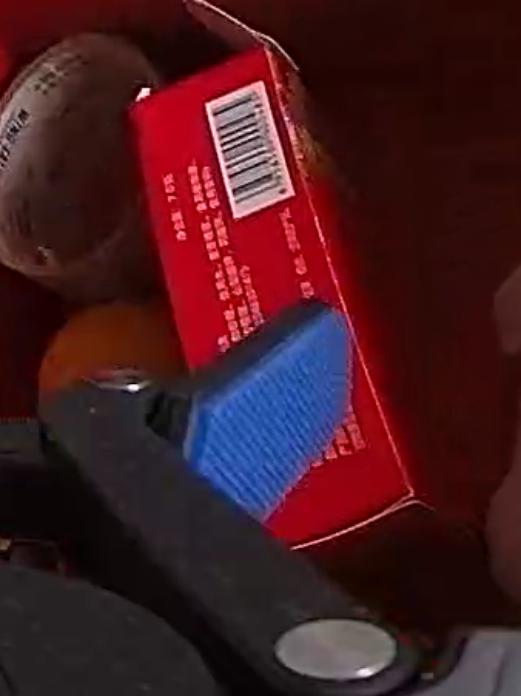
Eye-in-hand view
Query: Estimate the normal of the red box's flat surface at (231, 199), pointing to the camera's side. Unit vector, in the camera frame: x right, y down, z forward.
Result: (-0.41, -0.27, -0.87)
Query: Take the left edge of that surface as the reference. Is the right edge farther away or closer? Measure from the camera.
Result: closer
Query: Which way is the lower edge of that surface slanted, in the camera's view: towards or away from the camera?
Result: towards the camera
